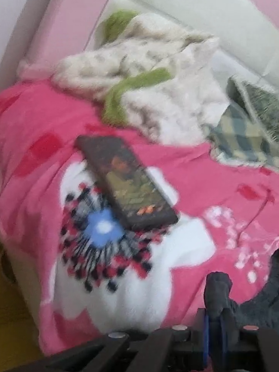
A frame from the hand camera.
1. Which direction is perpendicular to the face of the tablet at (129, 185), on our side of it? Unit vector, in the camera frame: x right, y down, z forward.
[0.42, -0.72, -0.55]
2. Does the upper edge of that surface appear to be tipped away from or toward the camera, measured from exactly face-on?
Away from the camera
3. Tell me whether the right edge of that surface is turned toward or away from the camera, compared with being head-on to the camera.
Away from the camera
